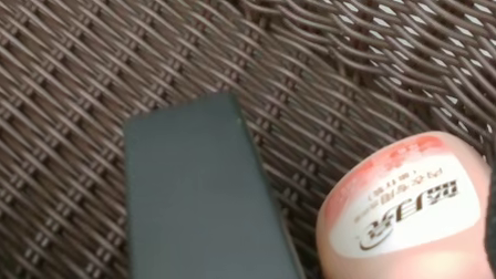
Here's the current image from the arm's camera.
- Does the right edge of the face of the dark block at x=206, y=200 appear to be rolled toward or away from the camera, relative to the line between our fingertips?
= Toward.
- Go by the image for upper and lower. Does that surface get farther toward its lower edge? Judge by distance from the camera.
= Nope.
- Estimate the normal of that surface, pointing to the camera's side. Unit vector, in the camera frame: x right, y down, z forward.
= x=-0.15, y=-0.78, z=-0.61
